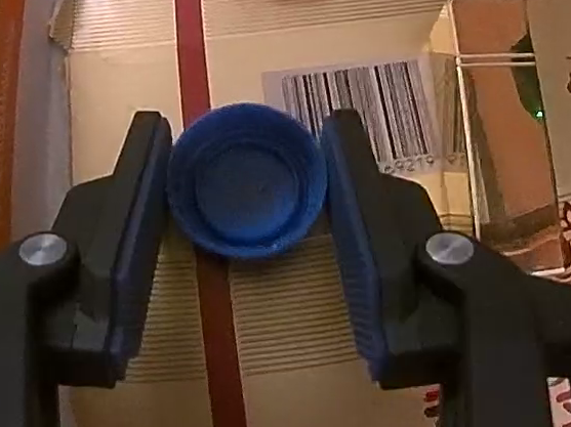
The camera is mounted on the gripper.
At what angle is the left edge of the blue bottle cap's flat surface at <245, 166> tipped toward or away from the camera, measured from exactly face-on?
Toward by 7°
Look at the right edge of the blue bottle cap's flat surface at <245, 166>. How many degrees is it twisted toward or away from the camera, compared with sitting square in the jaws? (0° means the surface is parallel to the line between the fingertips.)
Away by 7°
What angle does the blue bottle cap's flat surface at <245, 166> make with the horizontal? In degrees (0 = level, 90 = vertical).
26°
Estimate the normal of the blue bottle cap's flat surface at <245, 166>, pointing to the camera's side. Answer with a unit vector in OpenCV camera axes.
[0.19, 0.15, -0.97]
